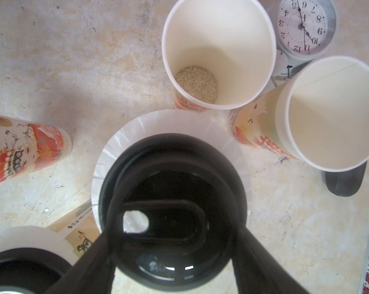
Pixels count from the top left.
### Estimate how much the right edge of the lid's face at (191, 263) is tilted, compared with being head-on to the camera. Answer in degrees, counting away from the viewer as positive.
9

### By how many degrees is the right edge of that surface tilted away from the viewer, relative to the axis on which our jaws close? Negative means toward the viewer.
2

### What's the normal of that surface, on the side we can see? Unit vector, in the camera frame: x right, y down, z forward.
x=0.11, y=0.04, z=-0.99

